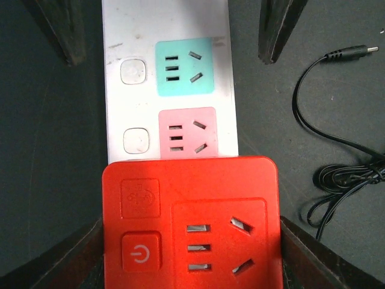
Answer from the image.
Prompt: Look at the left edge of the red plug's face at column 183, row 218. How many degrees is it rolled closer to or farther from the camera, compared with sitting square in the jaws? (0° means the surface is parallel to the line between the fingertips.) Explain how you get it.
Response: Normal (right, down, forward): x=-0.02, y=-0.07, z=-1.00
Line between the fingertips: x=1.00, y=0.00, z=-0.02
Result: 0°

